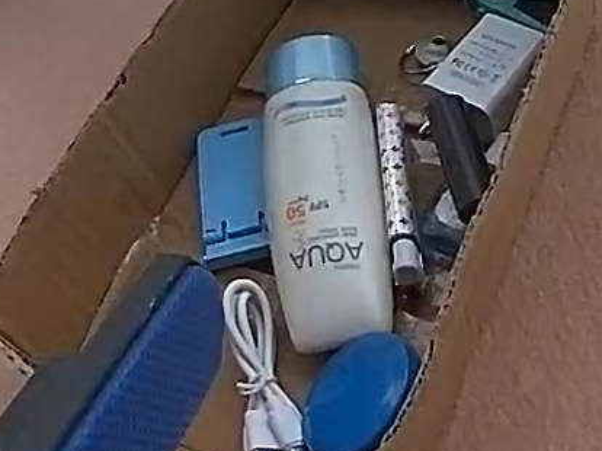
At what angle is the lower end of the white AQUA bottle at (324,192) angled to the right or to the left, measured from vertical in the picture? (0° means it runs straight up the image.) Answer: 7° to the right
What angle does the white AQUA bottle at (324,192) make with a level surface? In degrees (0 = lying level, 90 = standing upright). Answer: 4°
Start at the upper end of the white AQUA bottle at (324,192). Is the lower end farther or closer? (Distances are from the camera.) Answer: closer
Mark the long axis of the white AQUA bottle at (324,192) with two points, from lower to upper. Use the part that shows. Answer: (347,349) and (307,35)
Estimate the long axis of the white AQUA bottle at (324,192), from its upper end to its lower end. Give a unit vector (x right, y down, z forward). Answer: [0.09, 0.85, -0.53]
